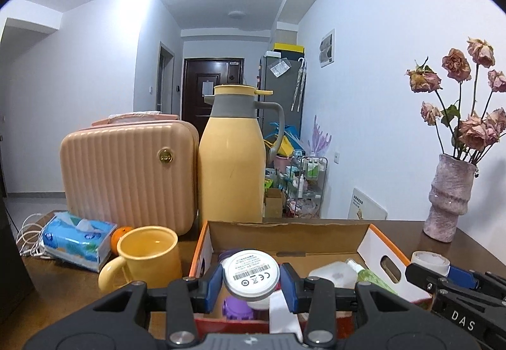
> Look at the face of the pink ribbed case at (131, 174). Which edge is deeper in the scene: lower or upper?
The lower edge.
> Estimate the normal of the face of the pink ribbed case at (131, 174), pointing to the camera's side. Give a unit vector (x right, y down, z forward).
[0.11, 0.25, -0.96]
